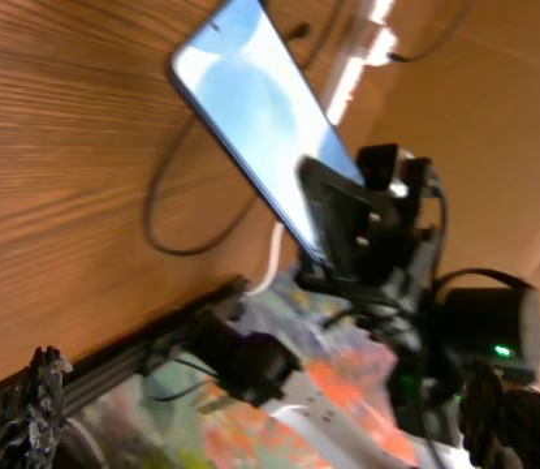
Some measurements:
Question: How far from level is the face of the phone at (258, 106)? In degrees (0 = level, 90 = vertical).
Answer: 36°

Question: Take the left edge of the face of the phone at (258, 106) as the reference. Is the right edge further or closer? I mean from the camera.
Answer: further

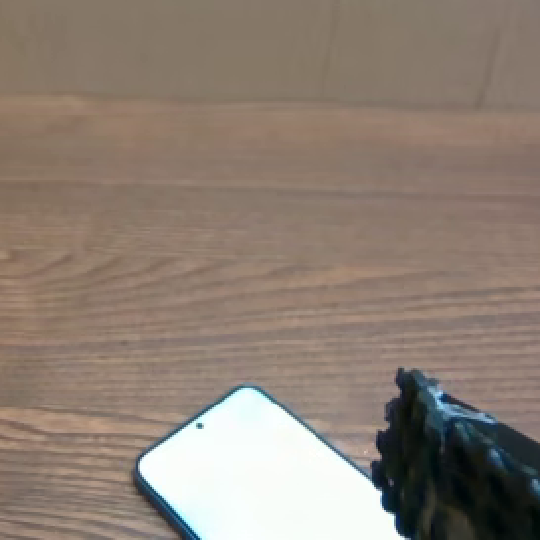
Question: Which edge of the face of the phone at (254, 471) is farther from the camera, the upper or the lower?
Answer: the upper edge

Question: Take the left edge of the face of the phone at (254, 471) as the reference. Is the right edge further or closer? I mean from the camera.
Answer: further

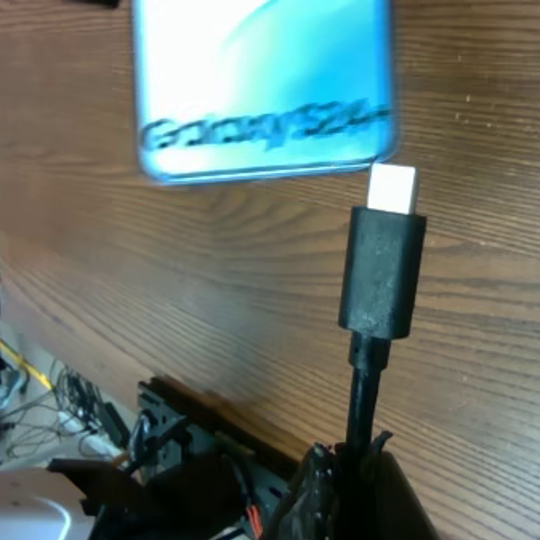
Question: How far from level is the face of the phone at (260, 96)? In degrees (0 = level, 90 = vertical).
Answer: 30°

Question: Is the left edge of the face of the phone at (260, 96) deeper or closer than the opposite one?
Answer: deeper

